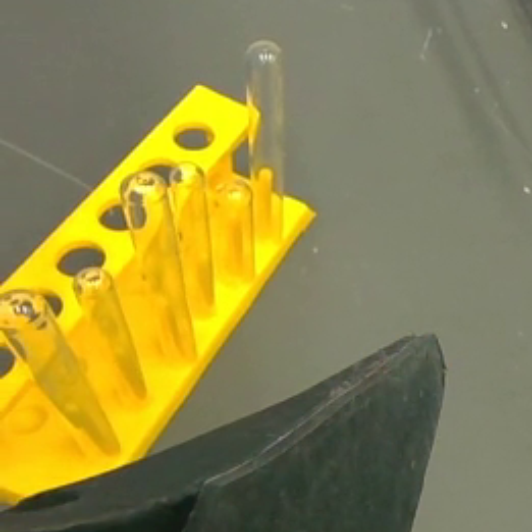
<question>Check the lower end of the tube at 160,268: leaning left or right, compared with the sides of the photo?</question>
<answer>right</answer>
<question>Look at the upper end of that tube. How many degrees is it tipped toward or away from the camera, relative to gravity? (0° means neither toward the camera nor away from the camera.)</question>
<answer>14 degrees away</answer>
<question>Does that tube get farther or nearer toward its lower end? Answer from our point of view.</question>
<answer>farther</answer>
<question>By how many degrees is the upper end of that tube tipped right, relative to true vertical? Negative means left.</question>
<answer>3</answer>
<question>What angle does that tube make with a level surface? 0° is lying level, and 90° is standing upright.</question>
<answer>76 degrees</answer>
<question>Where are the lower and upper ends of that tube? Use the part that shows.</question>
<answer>178,362 and 141,172</answer>
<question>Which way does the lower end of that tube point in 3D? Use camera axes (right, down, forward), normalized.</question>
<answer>x=0.04, y=0.69, z=0.72</answer>
